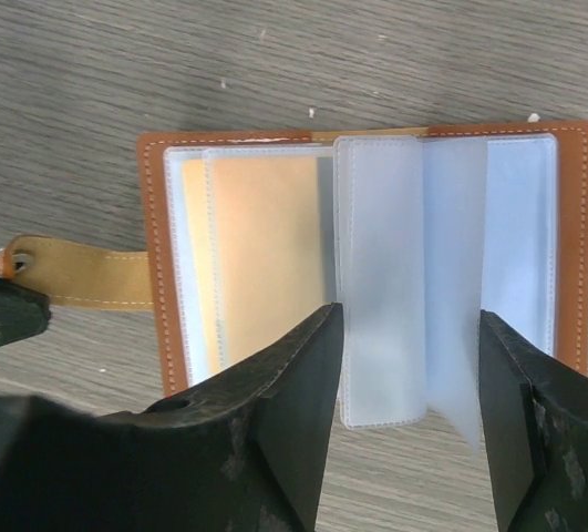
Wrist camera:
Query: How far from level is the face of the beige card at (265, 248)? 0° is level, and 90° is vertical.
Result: 9 degrees.
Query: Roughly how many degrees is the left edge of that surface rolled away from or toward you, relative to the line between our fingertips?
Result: Toward me by 4 degrees.
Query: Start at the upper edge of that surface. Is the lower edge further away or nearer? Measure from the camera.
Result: Further away.
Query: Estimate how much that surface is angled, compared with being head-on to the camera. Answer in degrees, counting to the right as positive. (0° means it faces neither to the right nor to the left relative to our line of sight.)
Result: -13
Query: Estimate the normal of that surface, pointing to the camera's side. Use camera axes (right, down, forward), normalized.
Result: x=-0.16, y=0.24, z=-0.96
